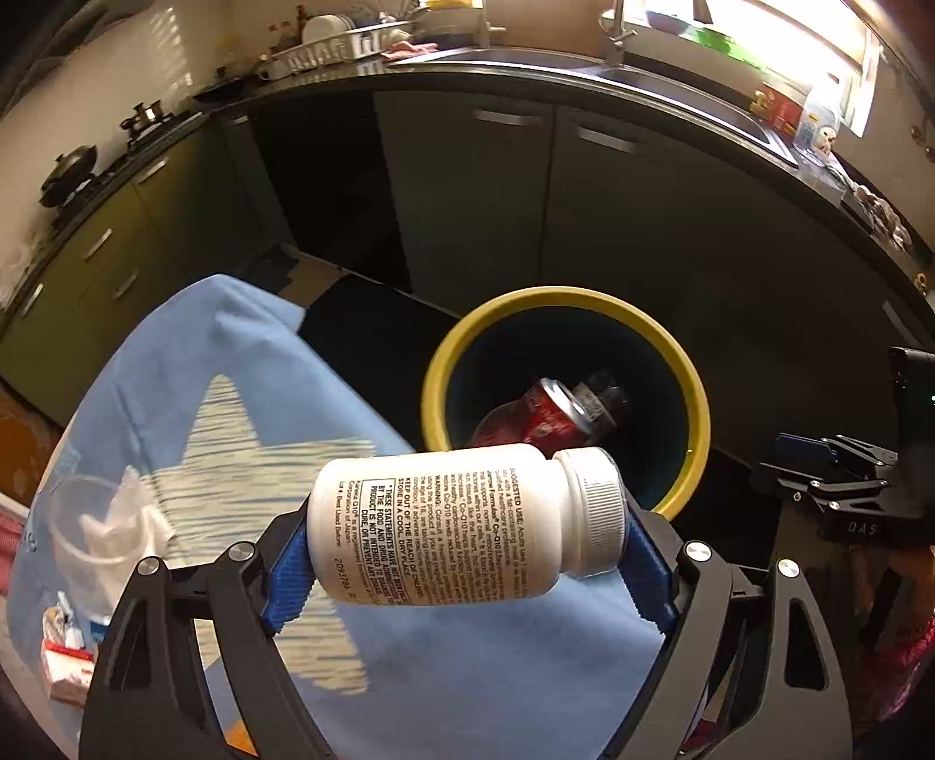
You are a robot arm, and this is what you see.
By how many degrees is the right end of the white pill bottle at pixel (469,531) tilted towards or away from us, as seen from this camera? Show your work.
Ends: right (629,503); left (307,538)
Axis, left to right (right, down, forward): [0.99, -0.09, 0.08]
Result: 3° away from us.
